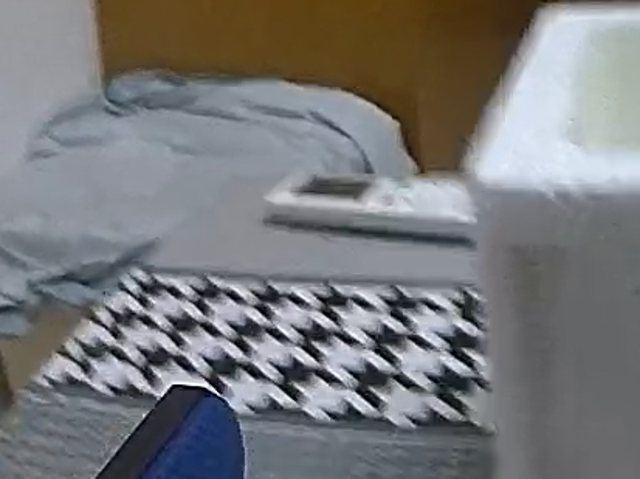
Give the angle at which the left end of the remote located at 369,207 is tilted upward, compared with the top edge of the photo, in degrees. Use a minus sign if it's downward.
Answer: 3
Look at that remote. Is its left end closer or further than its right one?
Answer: further
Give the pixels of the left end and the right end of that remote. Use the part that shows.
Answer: 264,202 and 474,212
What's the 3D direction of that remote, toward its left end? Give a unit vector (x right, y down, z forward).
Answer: (-0.91, -0.05, 0.41)
